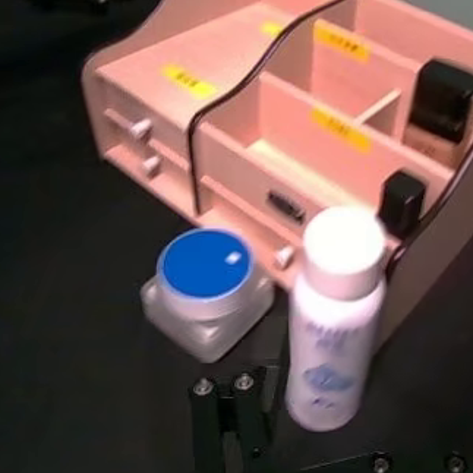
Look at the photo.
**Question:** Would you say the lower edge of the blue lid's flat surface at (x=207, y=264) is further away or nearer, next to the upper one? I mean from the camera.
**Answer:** nearer

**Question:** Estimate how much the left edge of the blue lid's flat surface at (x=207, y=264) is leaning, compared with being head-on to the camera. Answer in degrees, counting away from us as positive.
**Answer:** 7

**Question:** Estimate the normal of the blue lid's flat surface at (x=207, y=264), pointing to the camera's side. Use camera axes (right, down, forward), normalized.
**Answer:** [-0.06, -0.67, -0.74]

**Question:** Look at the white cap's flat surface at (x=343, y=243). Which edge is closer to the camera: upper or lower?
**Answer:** the lower edge

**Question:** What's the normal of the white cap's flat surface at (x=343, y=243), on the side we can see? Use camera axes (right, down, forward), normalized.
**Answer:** [-0.12, -0.56, -0.82]

